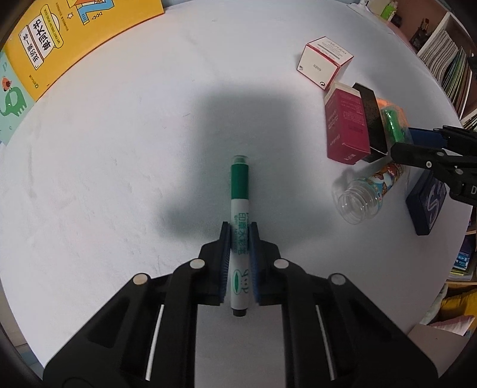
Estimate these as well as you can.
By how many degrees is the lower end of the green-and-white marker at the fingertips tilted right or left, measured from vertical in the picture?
0 deg
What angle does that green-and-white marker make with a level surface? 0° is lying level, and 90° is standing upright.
0 deg
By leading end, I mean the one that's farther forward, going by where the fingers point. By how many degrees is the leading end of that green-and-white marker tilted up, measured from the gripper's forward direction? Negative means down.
61
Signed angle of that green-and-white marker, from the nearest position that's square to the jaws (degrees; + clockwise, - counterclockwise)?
0
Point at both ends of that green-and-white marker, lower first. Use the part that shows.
<239, 316> and <240, 155>
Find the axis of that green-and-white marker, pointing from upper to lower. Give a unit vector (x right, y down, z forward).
x=-0.01, y=0.98, z=-0.19
